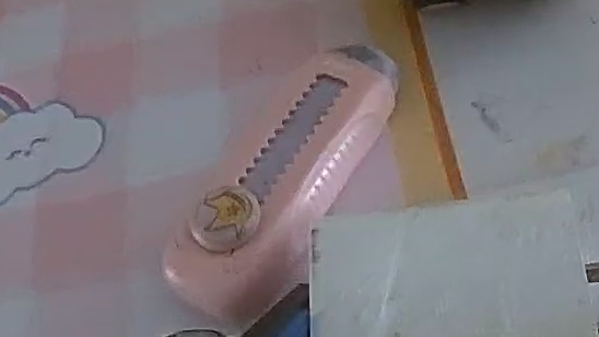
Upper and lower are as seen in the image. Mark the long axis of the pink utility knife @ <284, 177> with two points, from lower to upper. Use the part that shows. <201, 311> and <372, 45>
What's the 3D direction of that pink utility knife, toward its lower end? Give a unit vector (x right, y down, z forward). (-0.49, 0.76, -0.42)
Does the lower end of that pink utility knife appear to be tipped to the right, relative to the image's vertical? No.
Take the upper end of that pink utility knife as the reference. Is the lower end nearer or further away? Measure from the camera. Nearer.
